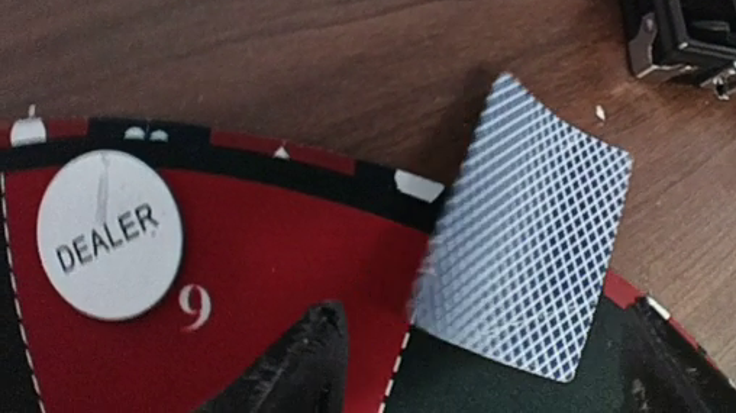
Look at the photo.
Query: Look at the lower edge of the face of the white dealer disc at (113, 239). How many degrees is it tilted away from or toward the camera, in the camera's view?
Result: Toward by 1 degree
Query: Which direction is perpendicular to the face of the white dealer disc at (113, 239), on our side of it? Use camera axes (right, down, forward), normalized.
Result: [0.13, -0.09, -0.99]
